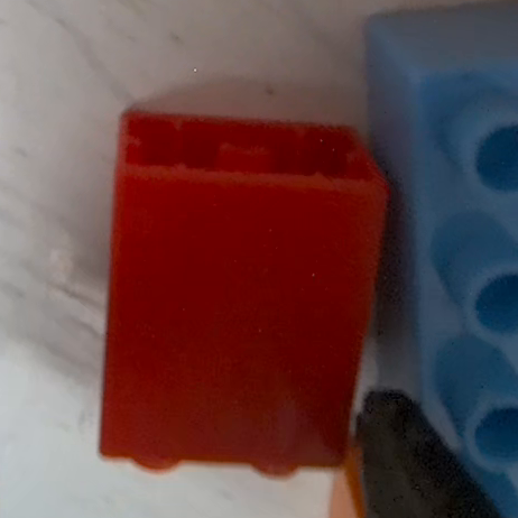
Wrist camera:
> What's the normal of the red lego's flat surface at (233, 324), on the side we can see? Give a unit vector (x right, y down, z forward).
[0.13, 0.52, -0.84]
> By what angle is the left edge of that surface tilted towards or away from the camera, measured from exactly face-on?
towards by 7 degrees
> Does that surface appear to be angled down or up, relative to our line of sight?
down
